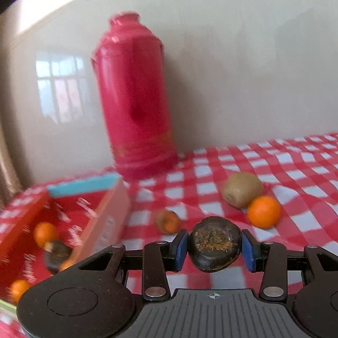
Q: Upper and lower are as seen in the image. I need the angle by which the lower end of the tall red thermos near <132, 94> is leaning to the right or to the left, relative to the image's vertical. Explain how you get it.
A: Ends: lower <151, 177>; upper <123, 12>
Result: Right by 10°
